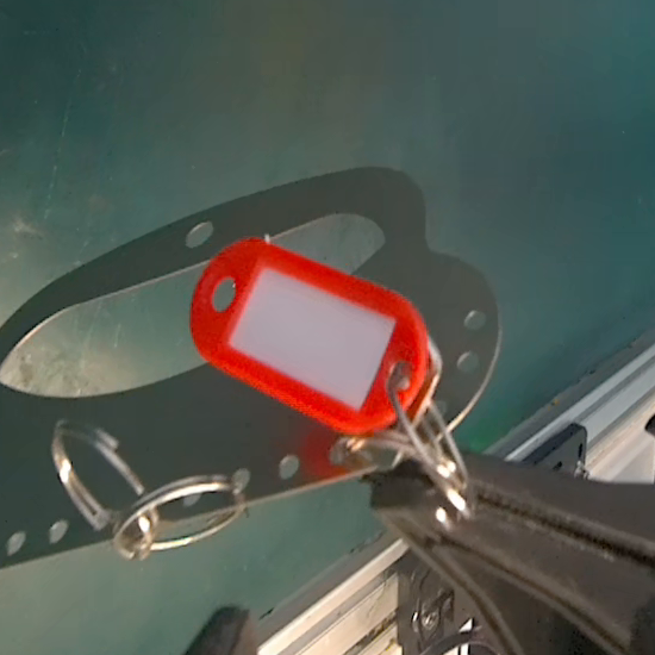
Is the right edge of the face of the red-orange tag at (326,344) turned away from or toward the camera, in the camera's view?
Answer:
toward the camera
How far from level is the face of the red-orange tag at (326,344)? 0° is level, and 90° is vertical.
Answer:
67 degrees
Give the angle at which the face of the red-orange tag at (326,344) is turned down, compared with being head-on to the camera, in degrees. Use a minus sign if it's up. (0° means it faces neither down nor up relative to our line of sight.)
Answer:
-3
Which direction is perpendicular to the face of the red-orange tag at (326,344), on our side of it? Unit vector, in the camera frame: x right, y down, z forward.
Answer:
(-0.31, -0.07, -0.95)
